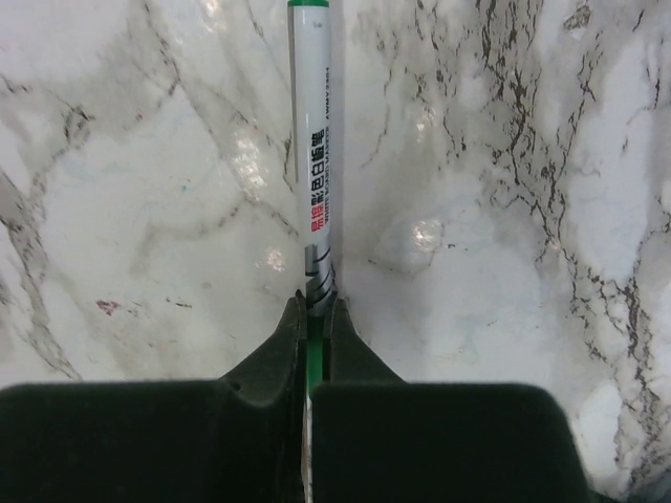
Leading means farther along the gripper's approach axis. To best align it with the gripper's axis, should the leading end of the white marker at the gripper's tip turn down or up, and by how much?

turn it 66 degrees down

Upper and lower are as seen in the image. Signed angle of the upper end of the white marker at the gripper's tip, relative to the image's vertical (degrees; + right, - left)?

-2

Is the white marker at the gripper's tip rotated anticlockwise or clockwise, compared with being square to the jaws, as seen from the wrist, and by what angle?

0 degrees

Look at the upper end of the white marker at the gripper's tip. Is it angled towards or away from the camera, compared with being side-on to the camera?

towards

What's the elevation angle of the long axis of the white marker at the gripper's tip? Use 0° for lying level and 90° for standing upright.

1 degree

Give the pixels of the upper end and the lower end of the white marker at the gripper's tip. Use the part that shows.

(307, 0) and (318, 315)

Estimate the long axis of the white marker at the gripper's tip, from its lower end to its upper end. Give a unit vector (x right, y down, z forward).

x=-0.01, y=-0.90, z=-0.44

